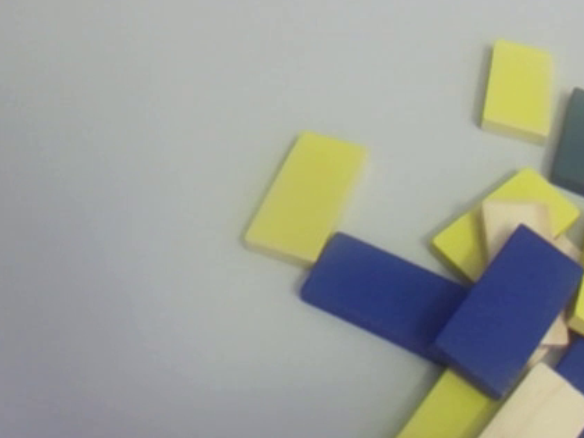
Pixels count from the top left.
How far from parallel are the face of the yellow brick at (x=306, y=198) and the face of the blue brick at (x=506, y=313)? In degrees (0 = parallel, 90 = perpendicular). 5 degrees
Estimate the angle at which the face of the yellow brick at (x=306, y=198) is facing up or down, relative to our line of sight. 35 degrees up
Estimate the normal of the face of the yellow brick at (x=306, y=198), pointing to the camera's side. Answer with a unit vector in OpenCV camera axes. [-0.09, -0.54, -0.83]
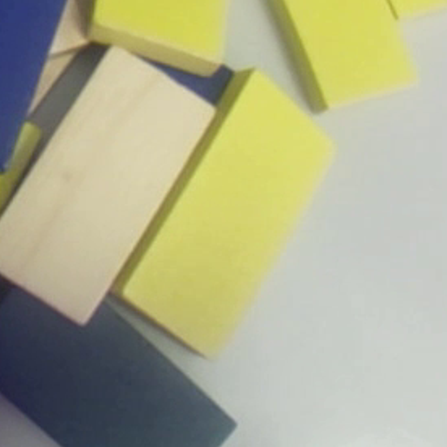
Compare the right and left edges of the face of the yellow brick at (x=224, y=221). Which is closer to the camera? left
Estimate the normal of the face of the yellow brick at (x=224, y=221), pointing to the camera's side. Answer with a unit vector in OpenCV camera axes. [0.45, 0.03, -0.89]
